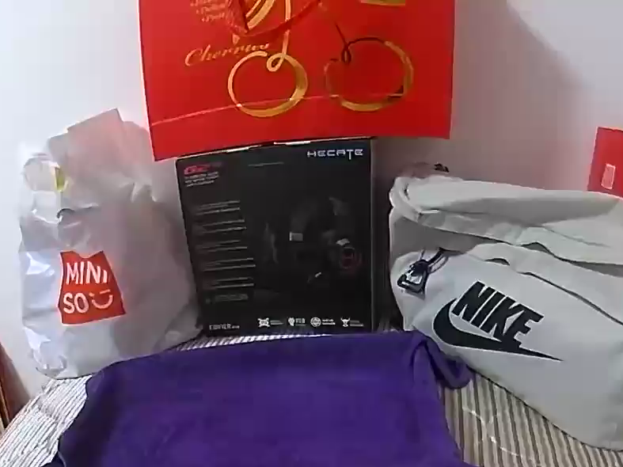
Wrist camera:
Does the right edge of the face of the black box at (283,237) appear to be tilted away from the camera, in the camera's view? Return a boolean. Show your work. Normal (right, down, forward): (-0.20, 0.26, -0.94)
Result: false
